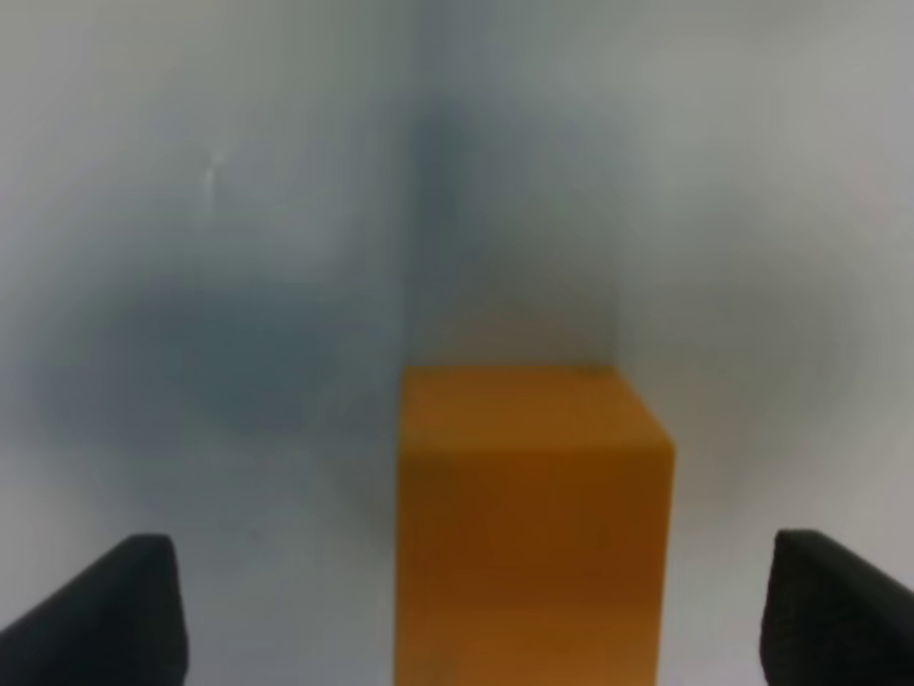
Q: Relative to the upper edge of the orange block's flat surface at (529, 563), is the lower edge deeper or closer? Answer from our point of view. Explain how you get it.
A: Normal (right, down, forward): [0.06, 0.22, -0.97]
Result: Deeper.
